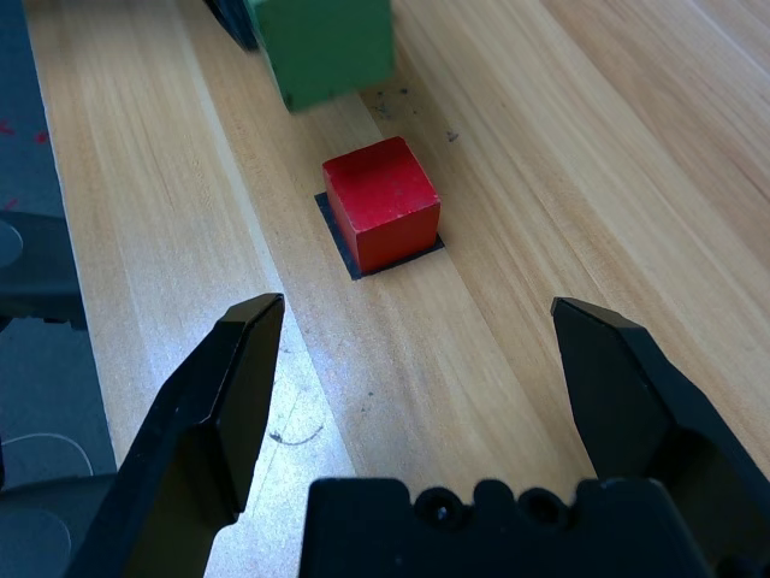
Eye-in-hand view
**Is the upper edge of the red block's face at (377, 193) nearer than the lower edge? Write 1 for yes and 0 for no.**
0

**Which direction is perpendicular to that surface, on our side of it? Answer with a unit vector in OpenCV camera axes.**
(-0.01, -0.37, -0.93)

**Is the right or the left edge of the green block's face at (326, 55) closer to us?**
left

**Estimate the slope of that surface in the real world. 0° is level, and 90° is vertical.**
89°

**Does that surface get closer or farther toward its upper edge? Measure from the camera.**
closer

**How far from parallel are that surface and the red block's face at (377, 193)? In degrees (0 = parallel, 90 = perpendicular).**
88°

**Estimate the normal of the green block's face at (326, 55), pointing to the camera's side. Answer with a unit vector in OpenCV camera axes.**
(0.38, 0.84, -0.39)

